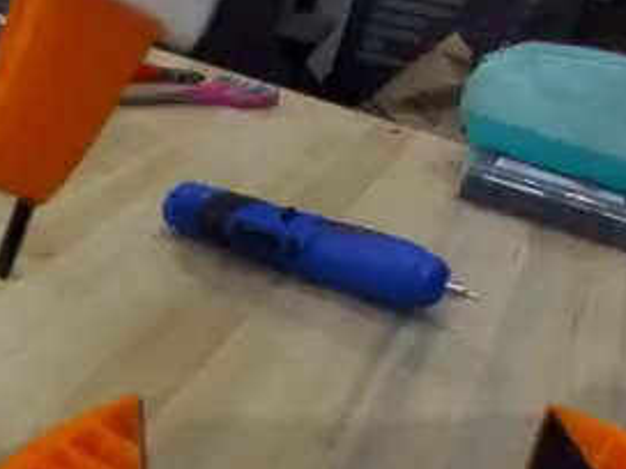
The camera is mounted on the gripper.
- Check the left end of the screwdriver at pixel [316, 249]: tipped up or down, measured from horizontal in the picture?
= up
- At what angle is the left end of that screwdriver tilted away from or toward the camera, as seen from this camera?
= away by 8 degrees
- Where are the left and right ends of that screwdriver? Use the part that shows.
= [164, 201] and [477, 300]
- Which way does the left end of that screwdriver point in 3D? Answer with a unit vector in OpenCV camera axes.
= x=-0.94, y=-0.31, z=0.15
